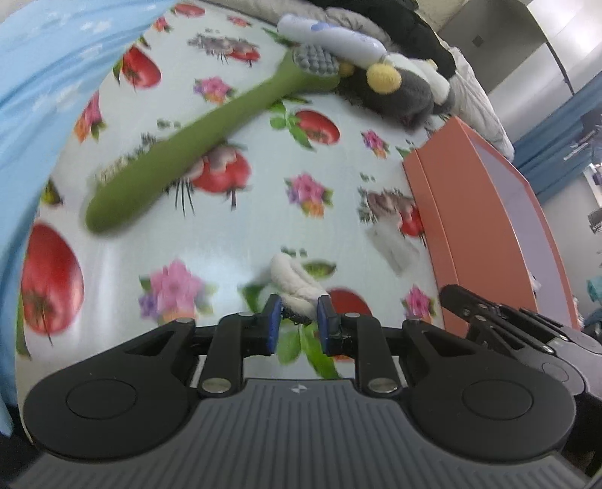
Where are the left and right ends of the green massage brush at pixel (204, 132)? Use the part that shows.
(91, 232) and (333, 55)

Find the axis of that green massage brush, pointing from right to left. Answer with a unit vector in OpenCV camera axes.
[-0.40, 0.70, -0.59]

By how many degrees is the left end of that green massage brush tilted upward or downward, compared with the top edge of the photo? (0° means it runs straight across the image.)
Down by 36 deg.

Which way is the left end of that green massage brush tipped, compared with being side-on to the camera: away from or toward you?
Toward.

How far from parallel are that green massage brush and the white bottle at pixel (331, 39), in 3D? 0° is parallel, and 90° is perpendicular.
75 deg.

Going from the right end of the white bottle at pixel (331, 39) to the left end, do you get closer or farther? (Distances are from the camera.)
Farther.

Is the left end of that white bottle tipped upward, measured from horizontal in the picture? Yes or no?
Yes.

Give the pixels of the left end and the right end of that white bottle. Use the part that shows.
(278, 22) and (383, 60)

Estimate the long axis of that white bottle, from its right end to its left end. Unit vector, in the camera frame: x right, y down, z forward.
[-0.77, -0.60, 0.24]

